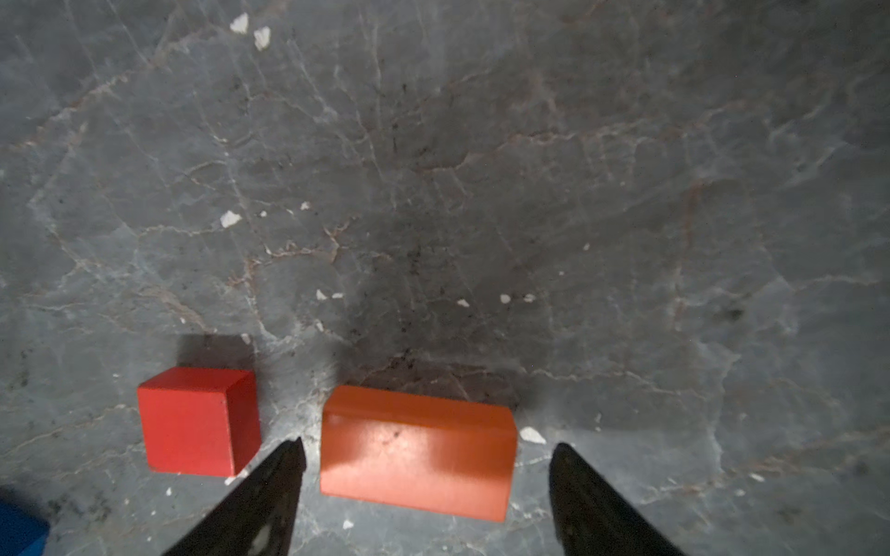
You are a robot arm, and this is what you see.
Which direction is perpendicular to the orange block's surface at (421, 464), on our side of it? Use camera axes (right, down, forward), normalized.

[-0.01, 0.15, -0.99]

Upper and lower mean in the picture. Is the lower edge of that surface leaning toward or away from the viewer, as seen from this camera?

away

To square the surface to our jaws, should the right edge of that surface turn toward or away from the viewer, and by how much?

turn it 4 deg away from the viewer

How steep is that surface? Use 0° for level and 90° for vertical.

2 deg

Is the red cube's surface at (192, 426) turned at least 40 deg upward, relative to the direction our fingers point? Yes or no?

no

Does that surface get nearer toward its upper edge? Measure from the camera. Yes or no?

yes

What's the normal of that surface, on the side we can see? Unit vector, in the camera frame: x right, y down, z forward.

[-0.02, 0.17, -0.99]

